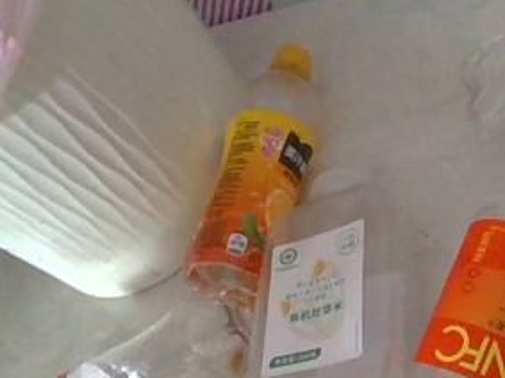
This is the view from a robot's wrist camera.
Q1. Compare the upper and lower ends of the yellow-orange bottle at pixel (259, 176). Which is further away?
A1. upper

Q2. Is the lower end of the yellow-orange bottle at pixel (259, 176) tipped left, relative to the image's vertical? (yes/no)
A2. yes

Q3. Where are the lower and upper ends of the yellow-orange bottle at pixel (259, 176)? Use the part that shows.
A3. (214, 297) and (307, 50)

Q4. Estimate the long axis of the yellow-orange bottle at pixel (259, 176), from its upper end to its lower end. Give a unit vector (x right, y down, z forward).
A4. (-0.29, 0.74, -0.61)

